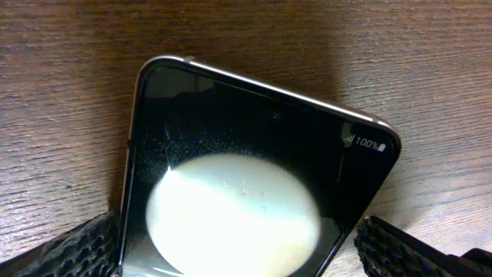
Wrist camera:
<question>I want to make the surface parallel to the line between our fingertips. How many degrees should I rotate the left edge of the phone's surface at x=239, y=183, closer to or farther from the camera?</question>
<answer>turn it 1° farther from the camera</answer>
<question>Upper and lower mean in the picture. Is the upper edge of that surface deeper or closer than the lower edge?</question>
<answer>closer</answer>
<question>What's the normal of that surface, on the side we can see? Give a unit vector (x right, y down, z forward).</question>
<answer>[0.01, 0.40, -0.92]</answer>
